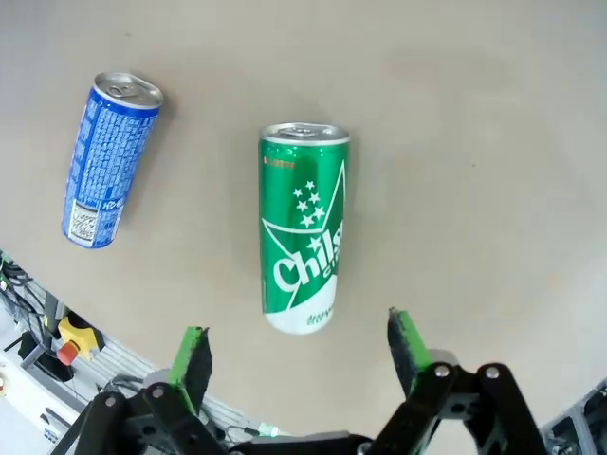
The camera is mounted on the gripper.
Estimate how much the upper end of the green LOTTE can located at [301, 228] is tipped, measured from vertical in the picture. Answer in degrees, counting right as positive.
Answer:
0
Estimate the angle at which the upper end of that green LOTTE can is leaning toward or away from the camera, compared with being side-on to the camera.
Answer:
toward by 29°
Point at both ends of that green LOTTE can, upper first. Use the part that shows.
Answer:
[302, 122] and [300, 334]
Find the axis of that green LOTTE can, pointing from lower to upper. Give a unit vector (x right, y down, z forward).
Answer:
[0.01, -0.90, -0.44]
